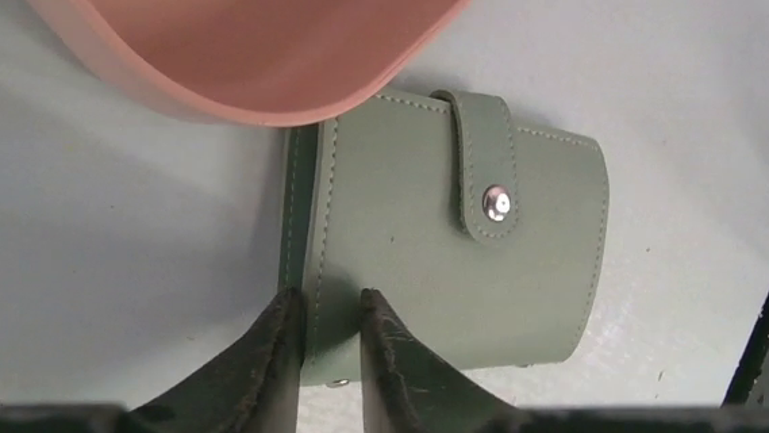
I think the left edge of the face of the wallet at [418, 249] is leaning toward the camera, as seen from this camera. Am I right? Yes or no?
yes
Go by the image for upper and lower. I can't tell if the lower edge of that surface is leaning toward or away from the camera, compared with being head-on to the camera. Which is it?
away
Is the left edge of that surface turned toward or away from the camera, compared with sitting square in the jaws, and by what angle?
29° toward
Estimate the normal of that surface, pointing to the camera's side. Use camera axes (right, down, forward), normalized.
[0.55, 0.11, -0.83]
